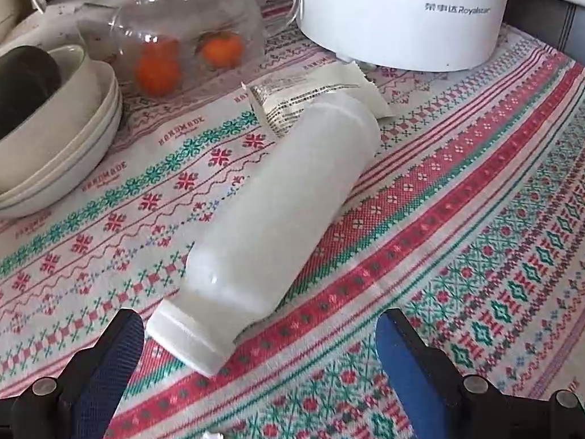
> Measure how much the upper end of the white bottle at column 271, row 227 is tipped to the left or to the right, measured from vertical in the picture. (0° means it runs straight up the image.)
to the right by 35 degrees
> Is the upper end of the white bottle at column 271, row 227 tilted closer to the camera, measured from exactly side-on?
nope
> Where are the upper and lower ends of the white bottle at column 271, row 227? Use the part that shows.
column 364, row 95 and column 177, row 358
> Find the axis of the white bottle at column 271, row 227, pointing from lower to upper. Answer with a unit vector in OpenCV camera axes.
x=0.52, y=-0.76, z=0.39
